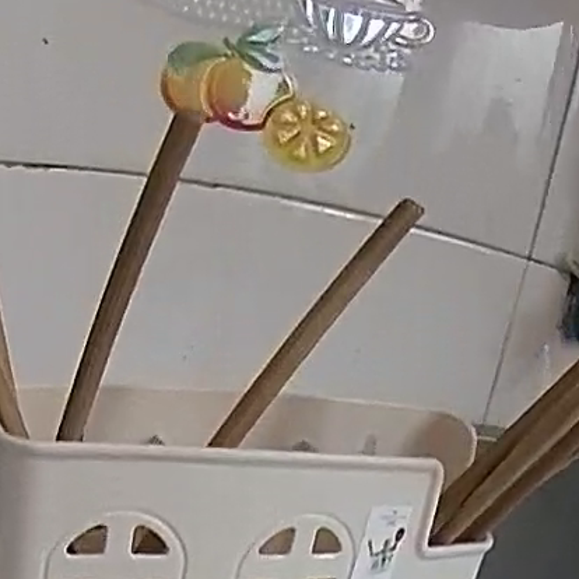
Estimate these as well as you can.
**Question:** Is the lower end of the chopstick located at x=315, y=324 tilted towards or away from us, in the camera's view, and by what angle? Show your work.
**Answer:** Ends: lower x=217, y=450; upper x=415, y=202
Axis, upper to lower (right, down, forward): [-0.60, 0.80, -0.01]
Result: 0 degrees

